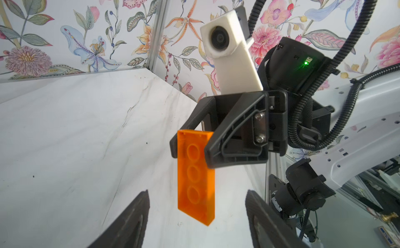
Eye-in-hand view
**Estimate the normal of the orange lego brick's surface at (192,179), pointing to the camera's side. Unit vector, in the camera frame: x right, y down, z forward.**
x=-0.48, y=-0.08, z=-0.87

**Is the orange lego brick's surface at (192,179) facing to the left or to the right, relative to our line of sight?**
left

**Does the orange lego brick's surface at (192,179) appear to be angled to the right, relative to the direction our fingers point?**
no

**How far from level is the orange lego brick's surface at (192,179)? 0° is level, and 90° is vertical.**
70°

